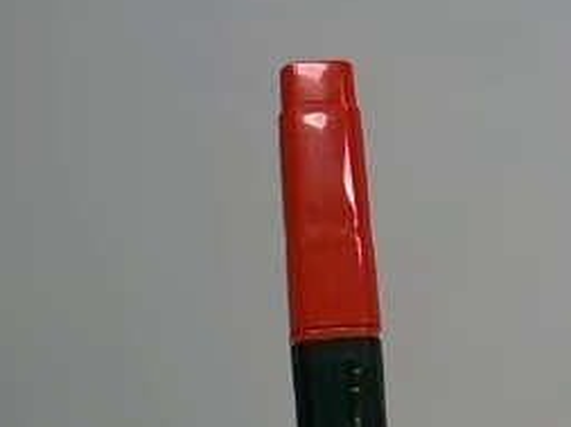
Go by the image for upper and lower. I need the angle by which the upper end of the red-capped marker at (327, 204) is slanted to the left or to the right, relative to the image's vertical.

To the left by 4°

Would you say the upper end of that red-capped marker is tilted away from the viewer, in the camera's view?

Yes

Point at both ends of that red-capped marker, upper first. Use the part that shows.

(318, 60) and (335, 340)

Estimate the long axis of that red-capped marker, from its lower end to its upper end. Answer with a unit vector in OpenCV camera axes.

x=-0.04, y=-0.88, z=0.46

